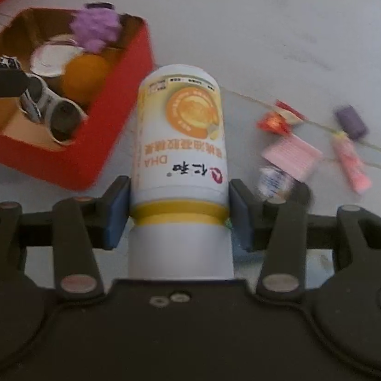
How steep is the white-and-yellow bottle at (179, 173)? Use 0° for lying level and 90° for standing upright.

3 deg

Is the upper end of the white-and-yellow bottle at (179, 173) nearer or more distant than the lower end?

more distant

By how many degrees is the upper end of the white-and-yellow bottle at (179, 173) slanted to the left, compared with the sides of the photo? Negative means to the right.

0

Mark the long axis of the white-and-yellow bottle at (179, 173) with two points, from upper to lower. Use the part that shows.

(179, 64) and (179, 280)

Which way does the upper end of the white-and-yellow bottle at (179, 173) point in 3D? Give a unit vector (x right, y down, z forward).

(-0.02, -0.92, 0.38)

